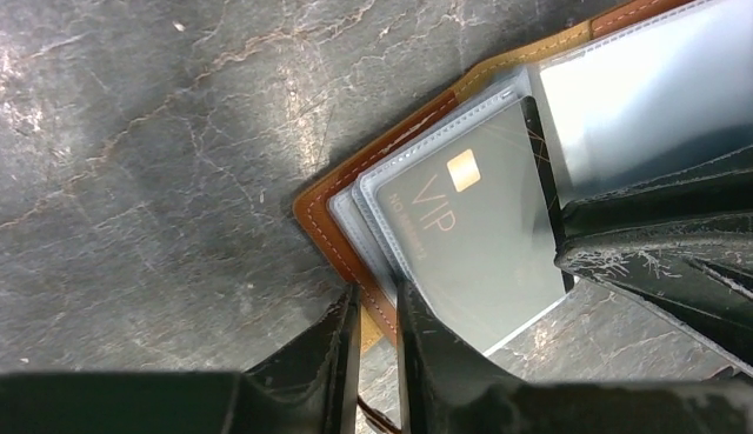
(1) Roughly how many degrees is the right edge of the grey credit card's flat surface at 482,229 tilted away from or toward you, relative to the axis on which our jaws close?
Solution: Away by 20°
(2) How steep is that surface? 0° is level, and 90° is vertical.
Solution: 5°
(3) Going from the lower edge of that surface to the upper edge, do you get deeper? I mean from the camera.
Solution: No
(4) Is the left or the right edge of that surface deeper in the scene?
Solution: Right
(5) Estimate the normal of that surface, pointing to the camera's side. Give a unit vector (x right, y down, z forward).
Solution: [0.34, 0.38, -0.86]
